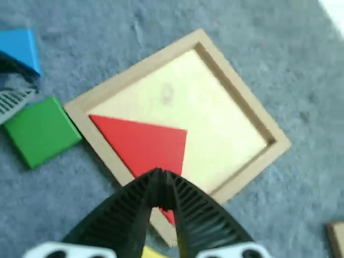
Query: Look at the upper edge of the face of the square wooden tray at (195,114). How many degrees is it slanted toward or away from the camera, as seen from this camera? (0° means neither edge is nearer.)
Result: away by 13°
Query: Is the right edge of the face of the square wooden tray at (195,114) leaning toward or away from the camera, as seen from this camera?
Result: away
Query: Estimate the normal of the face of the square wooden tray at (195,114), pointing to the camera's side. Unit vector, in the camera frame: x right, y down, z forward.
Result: x=0.18, y=-0.16, z=-0.97
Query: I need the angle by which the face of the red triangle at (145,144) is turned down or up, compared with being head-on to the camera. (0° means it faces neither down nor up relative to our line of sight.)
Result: up by 7°
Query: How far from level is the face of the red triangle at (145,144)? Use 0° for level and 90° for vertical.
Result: 2°
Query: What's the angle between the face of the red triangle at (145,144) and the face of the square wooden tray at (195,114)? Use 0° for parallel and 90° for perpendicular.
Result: 3°
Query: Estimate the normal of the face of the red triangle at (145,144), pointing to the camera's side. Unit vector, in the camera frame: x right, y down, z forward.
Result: x=0.21, y=-0.18, z=-0.96
